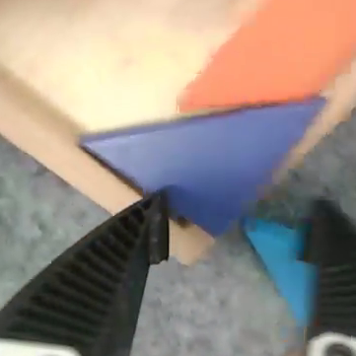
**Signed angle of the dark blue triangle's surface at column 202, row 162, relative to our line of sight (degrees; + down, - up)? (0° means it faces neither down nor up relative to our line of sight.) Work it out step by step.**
Normal (right, down, forward): [-0.04, 0.43, -0.90]
Result: 24

